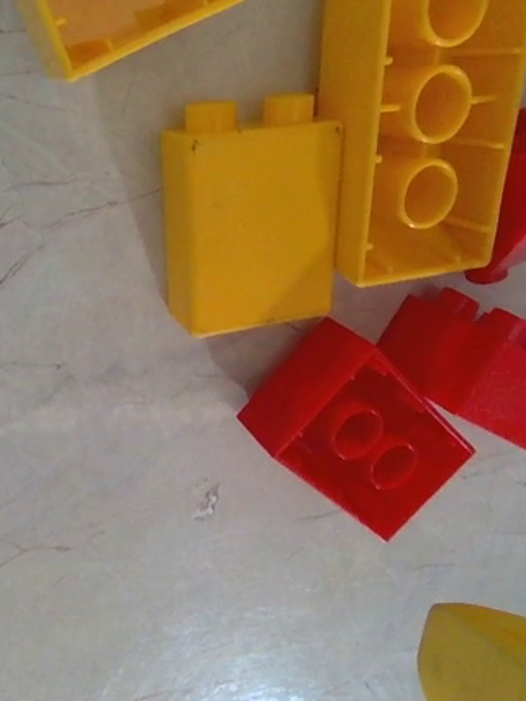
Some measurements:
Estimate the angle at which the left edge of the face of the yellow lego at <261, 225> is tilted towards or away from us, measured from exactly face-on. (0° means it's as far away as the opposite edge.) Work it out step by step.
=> Normal (right, down, forward): x=0.42, y=0.37, z=-0.83
Result: Towards us by 25 degrees.
